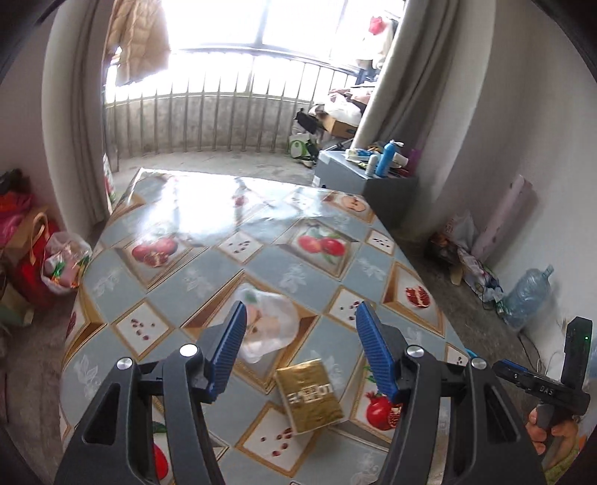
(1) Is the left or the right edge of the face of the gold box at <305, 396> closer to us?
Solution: Left
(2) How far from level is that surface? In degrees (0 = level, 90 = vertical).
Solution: 1°
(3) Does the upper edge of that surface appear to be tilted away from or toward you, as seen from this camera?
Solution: Away
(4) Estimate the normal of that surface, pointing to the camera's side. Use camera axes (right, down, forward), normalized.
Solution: [0.20, -0.74, -0.64]
